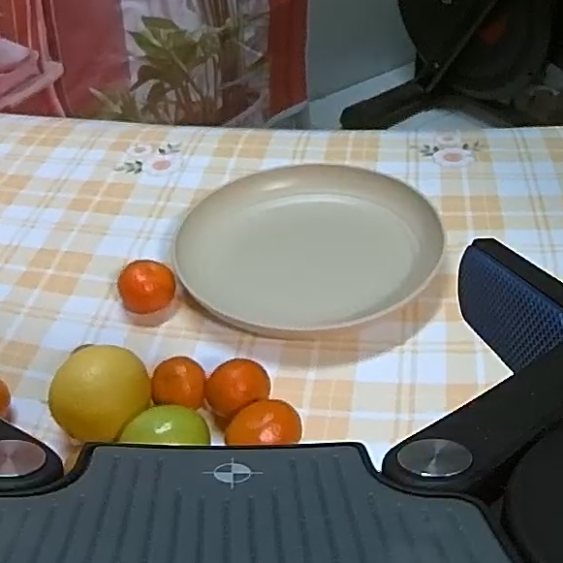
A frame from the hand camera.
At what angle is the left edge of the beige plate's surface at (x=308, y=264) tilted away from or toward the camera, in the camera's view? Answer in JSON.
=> {"direction": "away", "degrees": 2}
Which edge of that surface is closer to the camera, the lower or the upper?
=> Lower.
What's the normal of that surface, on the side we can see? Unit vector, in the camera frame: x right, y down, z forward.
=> (-0.05, -0.72, -0.69)
